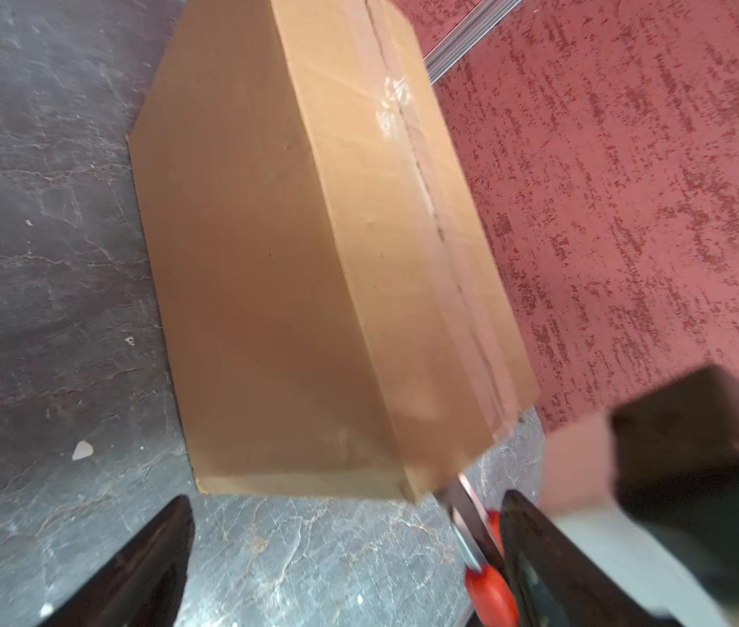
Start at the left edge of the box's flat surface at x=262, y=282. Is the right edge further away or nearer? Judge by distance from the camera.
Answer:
Nearer.
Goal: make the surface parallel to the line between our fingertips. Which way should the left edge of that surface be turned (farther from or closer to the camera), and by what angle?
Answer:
Turn it 43° closer to the camera.
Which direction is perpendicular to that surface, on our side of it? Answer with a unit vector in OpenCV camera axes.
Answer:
(-0.63, 0.09, -0.77)
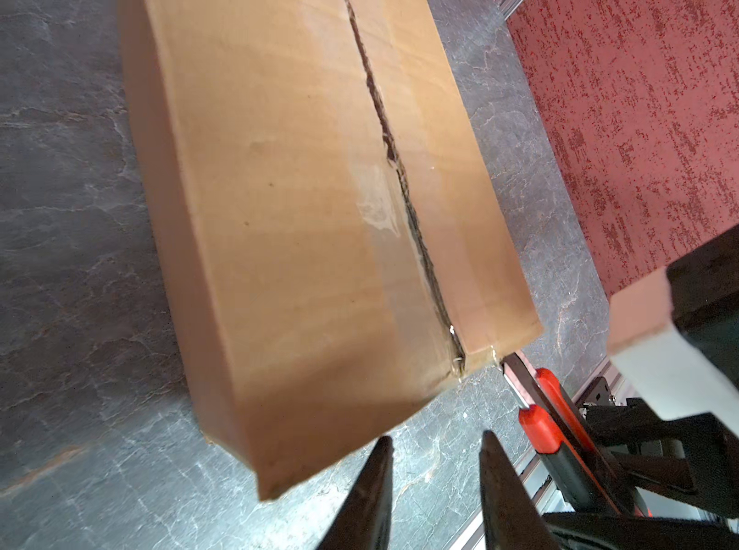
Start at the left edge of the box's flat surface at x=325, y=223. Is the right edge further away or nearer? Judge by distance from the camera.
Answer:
Further away.
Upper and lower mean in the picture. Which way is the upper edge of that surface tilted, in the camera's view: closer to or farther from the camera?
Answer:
Farther.
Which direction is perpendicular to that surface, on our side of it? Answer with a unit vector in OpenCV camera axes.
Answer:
(0.41, -0.29, -0.86)
